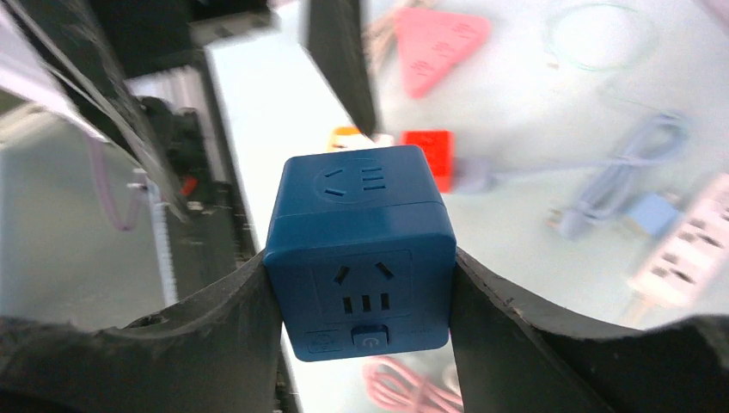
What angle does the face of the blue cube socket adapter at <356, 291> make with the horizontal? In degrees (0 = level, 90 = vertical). 54°
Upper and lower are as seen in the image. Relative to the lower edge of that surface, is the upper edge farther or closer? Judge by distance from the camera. Closer
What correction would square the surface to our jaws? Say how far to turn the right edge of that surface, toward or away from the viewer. Turn it 3° toward the viewer
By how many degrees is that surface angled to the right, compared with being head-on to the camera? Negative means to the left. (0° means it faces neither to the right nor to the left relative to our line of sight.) 3
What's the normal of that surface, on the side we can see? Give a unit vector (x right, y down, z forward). x=0.05, y=0.55, z=-0.84
